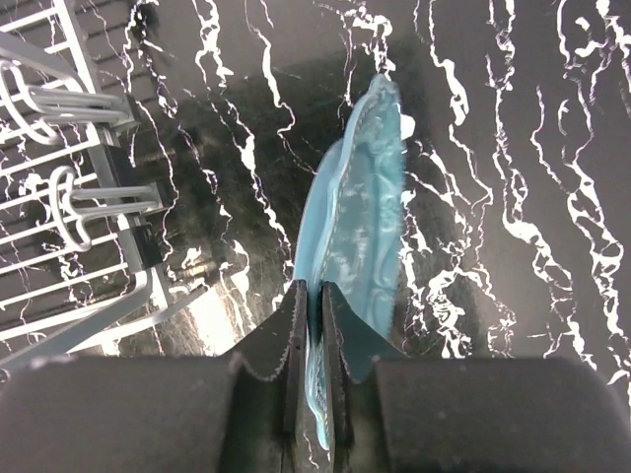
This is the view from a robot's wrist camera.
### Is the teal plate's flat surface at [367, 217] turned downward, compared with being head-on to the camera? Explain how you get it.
Normal (right, down, forward): x=0.49, y=0.33, z=-0.81
Result: yes

